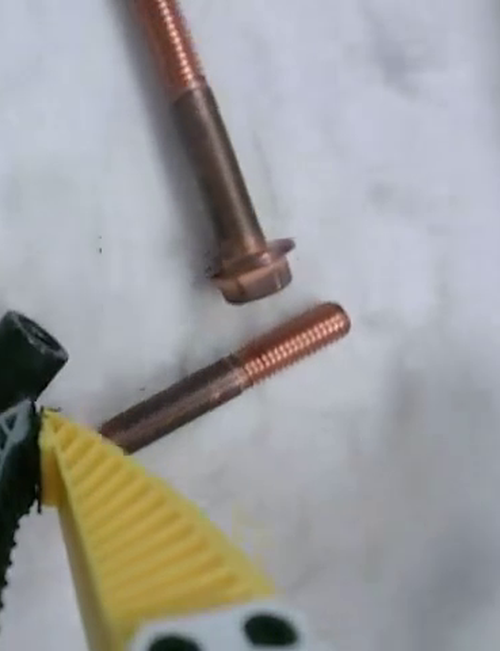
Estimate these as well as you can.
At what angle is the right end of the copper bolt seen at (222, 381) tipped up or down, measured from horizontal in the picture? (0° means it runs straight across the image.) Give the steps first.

Ends: right (346, 313); left (106, 444)
Result: up by 29°

